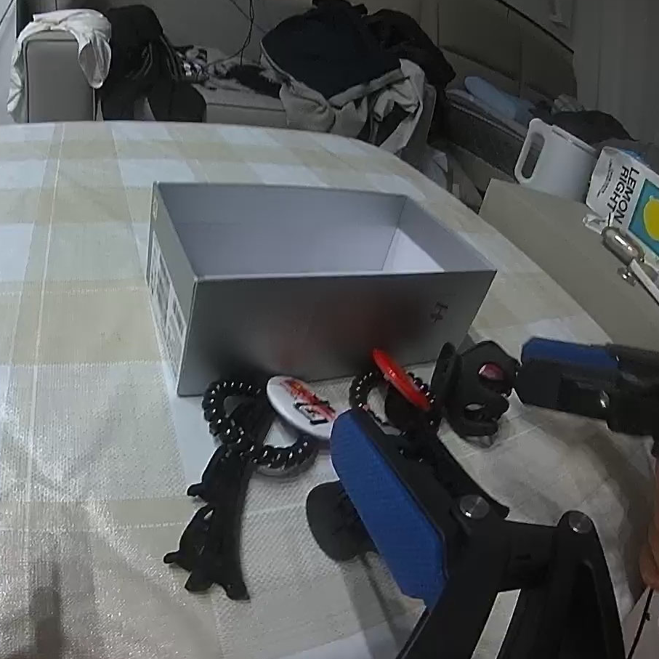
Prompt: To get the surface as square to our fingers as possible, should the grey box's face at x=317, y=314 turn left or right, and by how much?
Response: turn it 8° left

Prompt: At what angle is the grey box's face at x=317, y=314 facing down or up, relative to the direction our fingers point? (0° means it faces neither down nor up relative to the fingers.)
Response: 20° down

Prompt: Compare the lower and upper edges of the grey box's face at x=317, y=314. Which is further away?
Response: lower

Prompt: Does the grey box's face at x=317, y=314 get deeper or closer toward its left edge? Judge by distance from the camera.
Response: closer

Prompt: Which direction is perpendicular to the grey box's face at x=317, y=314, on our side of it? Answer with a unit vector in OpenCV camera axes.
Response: x=0.45, y=0.64, z=-0.63

